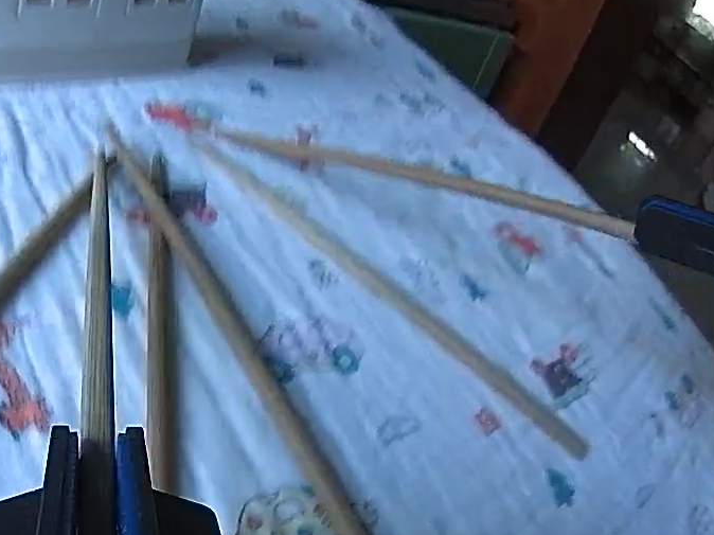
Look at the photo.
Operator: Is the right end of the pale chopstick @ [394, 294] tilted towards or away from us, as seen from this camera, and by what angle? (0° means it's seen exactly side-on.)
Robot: 6 degrees towards us
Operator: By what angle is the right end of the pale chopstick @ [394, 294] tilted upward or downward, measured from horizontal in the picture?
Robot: 39 degrees downward
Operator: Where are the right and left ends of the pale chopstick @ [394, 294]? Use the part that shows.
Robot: [583, 458] and [190, 143]
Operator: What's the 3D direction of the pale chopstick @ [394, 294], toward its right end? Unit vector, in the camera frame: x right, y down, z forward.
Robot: [0.79, 0.59, -0.16]
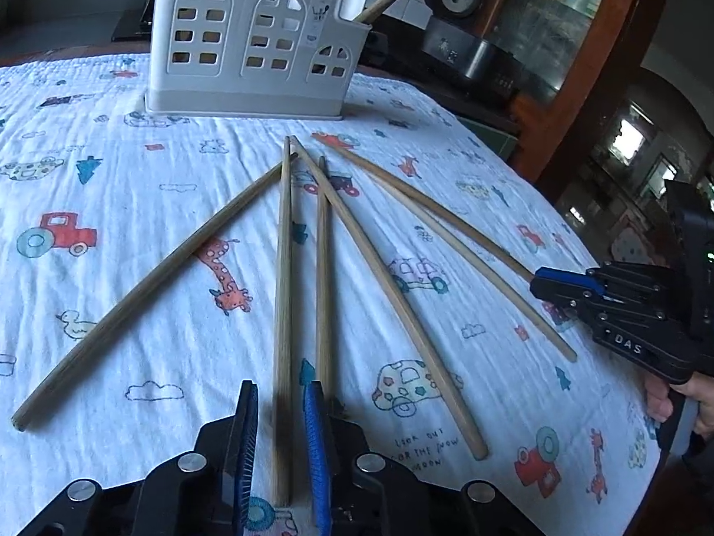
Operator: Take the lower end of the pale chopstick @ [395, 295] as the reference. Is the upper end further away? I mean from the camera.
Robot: yes
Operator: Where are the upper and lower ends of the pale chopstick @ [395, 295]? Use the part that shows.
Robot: [291, 139] and [482, 459]
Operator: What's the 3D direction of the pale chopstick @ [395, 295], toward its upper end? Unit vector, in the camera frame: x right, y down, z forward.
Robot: [-0.44, -0.75, 0.49]
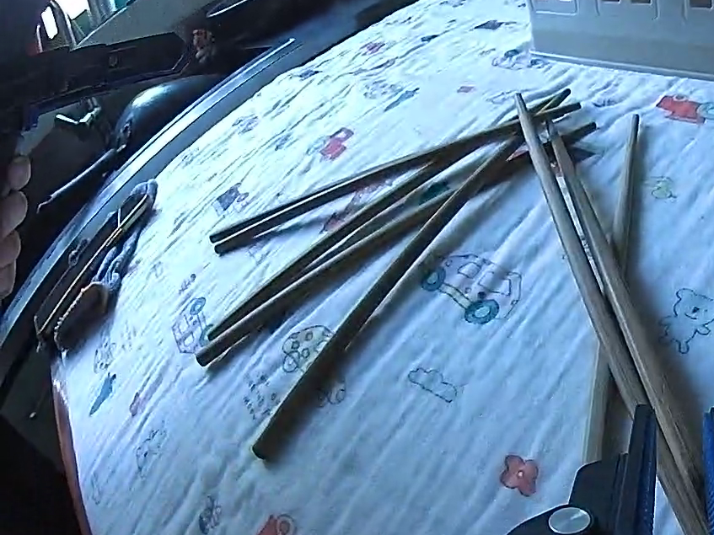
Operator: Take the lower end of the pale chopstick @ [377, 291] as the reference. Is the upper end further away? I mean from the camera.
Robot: yes
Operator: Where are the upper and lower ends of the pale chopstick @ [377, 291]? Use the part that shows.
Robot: [518, 139] and [258, 457]
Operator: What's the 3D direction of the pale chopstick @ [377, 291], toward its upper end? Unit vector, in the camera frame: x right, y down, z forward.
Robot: [0.65, -0.70, 0.29]
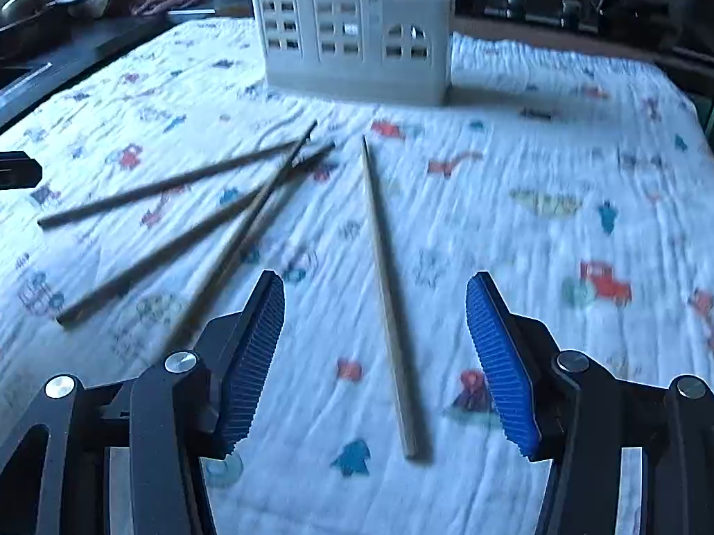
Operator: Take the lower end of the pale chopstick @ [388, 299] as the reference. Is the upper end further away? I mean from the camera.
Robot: yes
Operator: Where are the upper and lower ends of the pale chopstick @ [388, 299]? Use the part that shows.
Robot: [362, 138] and [414, 459]
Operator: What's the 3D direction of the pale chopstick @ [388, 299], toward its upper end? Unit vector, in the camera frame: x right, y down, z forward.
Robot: [-0.08, -0.76, 0.65]
